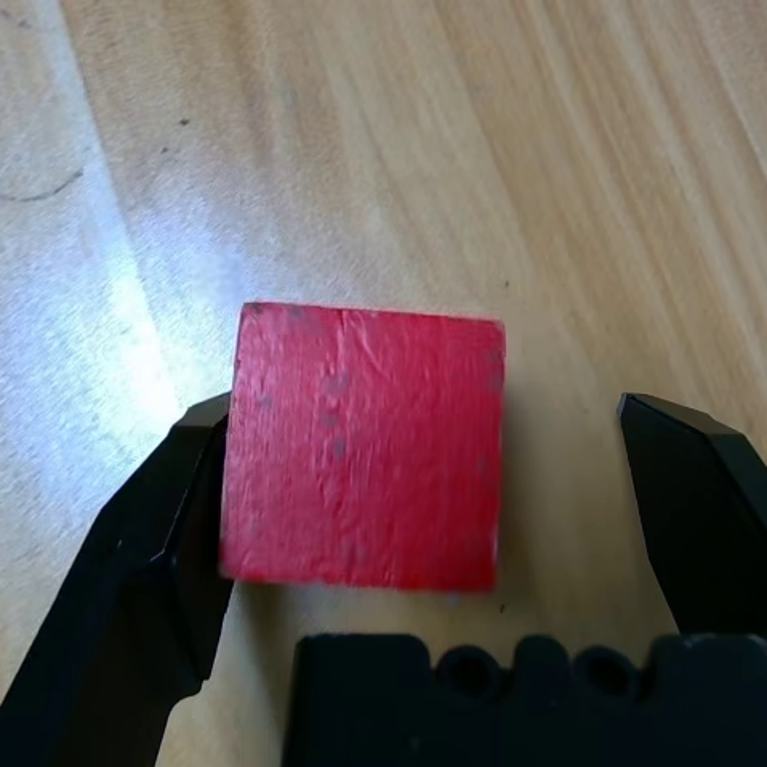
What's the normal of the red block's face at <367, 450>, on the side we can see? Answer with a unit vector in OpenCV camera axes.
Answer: (-0.01, -0.08, -1.00)
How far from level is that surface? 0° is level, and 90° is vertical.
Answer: 4°.
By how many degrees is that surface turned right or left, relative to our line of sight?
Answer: 2° left.
